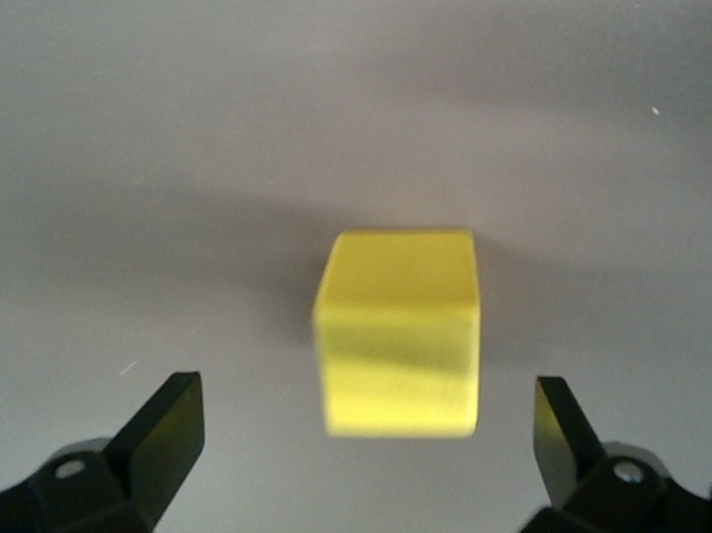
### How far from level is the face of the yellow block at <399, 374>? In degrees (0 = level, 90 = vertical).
3°.

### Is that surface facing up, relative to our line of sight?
No.

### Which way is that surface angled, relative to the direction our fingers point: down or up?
Down.

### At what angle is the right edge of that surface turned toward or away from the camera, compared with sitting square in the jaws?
Toward by 1°.

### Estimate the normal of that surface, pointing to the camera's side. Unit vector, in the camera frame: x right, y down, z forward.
(-0.10, 0.50, -0.86)

